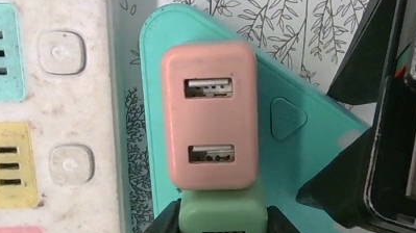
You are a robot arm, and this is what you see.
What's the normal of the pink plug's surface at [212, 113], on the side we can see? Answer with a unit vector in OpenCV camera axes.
(-0.11, 0.13, -0.99)
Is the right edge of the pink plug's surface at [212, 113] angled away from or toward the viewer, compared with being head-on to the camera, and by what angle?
toward the viewer by 6 deg
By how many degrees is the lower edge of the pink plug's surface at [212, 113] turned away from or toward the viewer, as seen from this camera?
away from the viewer by 7 deg
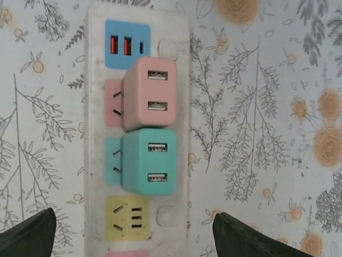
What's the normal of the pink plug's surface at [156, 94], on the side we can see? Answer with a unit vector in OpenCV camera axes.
(0.36, -0.10, -0.93)
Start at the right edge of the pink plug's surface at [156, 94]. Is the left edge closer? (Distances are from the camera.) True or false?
true
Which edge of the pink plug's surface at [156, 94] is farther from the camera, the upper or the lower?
the upper edge
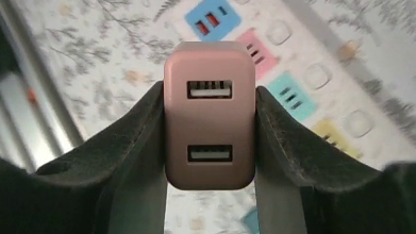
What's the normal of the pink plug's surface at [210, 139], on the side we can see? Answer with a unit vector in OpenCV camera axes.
(-0.02, 0.24, -0.97)
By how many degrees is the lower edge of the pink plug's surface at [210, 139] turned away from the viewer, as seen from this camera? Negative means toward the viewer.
17
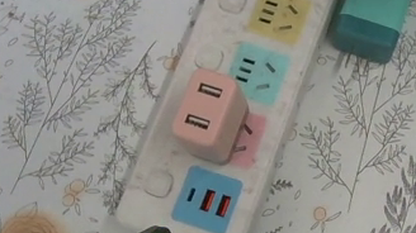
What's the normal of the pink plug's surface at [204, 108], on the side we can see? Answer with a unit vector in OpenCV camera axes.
(-0.20, -0.29, -0.94)
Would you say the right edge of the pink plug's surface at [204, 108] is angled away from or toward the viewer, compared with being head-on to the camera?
toward the viewer
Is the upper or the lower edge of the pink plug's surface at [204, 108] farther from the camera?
the upper edge
